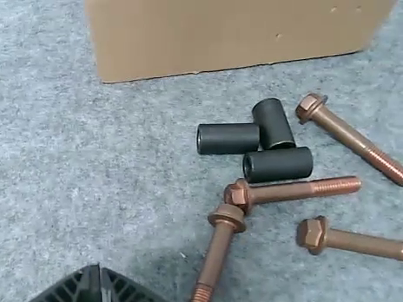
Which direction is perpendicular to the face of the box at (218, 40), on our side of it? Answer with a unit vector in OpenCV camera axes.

(0.20, 0.81, -0.56)

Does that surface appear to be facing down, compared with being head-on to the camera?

yes

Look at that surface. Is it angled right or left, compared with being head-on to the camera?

right

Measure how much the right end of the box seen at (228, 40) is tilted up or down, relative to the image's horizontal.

4° up

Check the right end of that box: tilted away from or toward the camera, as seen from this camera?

away

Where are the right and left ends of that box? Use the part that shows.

(391, 30) and (89, 50)

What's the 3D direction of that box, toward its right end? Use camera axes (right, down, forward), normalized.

(0.97, -0.07, 0.25)

